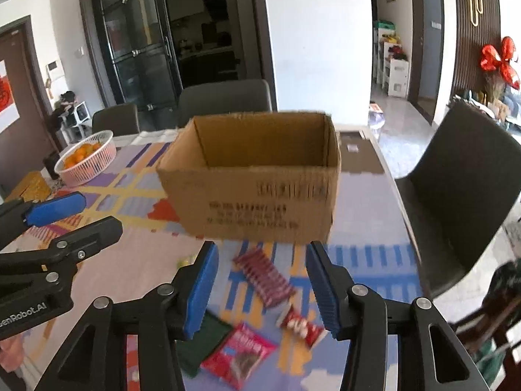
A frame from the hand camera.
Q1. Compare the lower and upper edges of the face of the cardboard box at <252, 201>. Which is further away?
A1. Lower

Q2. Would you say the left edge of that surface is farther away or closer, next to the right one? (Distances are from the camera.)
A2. Farther away

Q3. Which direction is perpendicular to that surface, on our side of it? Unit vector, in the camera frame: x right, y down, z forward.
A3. [-0.16, 0.72, -0.68]

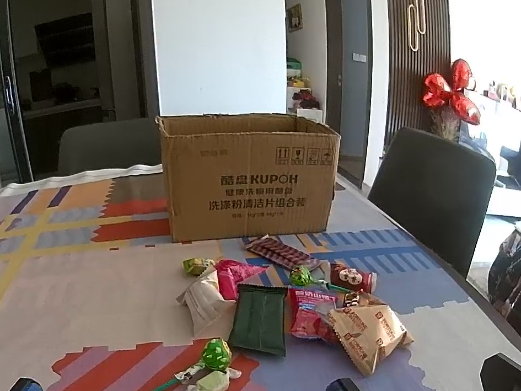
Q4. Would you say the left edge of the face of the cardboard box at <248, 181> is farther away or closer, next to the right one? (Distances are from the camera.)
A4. Closer

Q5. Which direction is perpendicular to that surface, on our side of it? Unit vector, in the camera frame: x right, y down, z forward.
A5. [0.27, 0.41, -0.87]

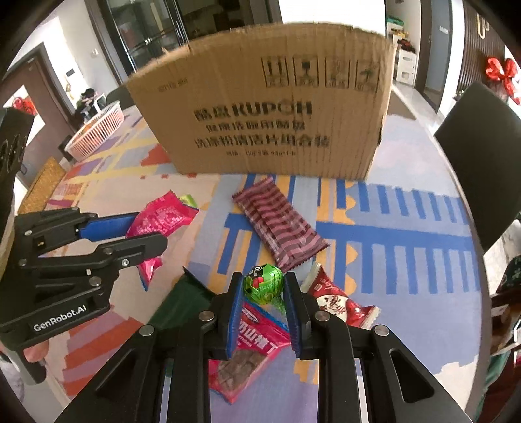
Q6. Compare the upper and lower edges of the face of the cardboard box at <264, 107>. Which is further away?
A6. Lower

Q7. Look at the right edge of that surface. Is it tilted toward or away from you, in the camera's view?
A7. Toward

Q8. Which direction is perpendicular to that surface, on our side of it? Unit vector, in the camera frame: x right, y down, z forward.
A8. [-0.20, 0.86, -0.48]

